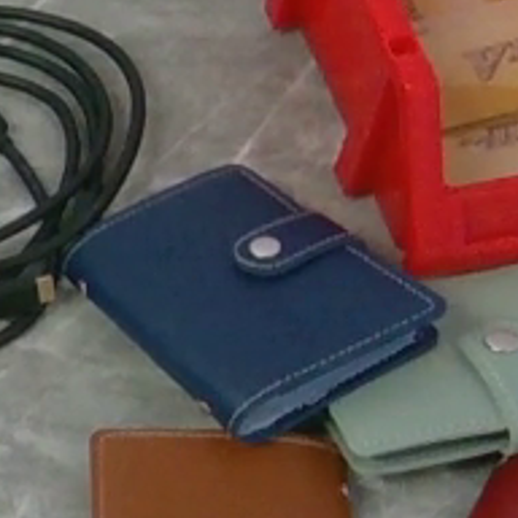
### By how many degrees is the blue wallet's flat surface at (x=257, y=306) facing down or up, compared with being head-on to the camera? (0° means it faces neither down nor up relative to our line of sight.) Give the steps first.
Normal (right, down, forward): x=-0.13, y=-0.66, z=-0.74
Result: Up by 40°.

